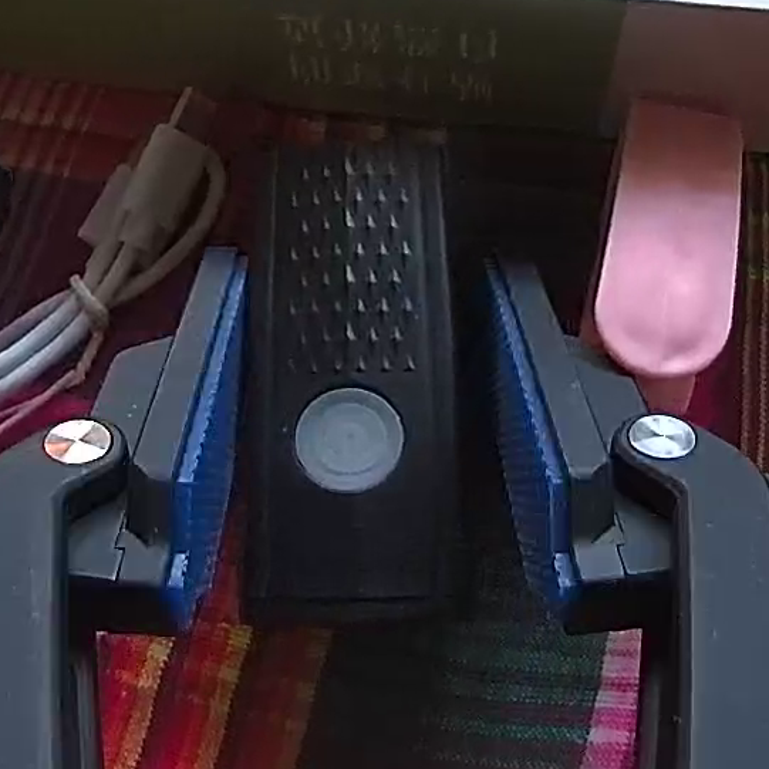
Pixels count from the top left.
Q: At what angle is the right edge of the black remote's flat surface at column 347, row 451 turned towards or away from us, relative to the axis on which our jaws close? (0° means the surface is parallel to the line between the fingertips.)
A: Towards us by 2 degrees
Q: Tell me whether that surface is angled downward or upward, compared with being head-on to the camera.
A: Upward
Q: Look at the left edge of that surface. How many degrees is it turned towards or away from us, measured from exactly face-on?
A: Away from us by 3 degrees
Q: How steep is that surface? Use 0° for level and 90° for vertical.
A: 6 degrees
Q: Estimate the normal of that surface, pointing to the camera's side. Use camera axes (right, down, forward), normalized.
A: [-0.01, -0.22, -0.98]
